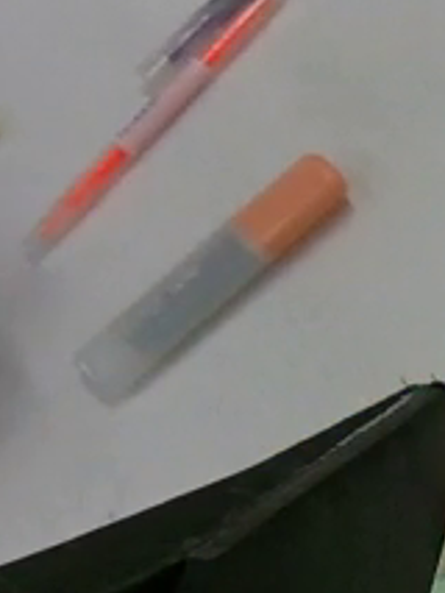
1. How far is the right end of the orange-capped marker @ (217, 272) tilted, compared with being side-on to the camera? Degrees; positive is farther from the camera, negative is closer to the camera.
-6
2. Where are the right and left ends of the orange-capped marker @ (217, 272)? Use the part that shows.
(335, 168) and (87, 386)
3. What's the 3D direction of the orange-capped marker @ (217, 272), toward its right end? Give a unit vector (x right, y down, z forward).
(0.71, -0.69, -0.11)
